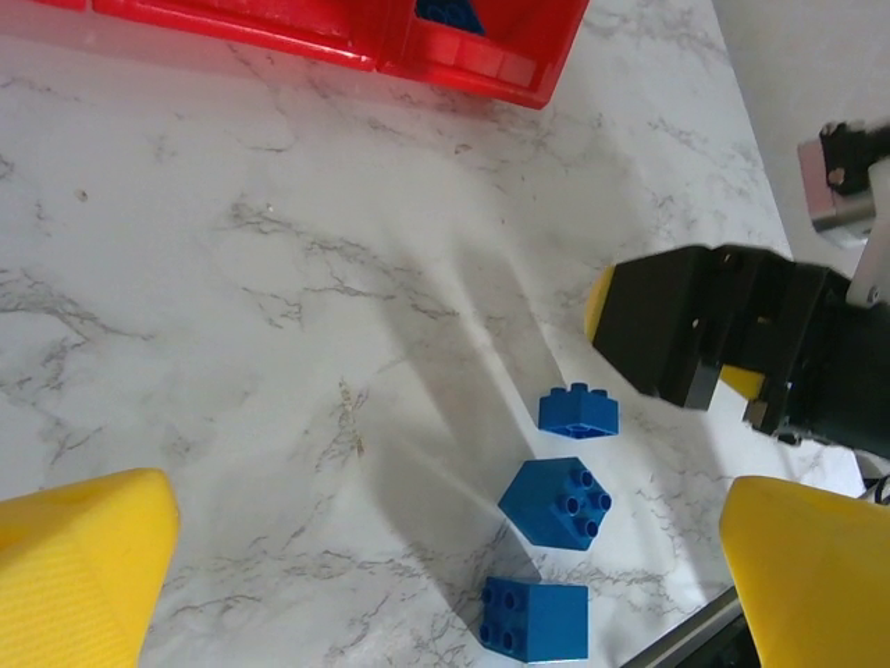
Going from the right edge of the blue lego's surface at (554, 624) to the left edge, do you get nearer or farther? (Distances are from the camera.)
Nearer

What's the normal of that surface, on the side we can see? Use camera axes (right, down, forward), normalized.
[0.53, -0.24, -0.81]

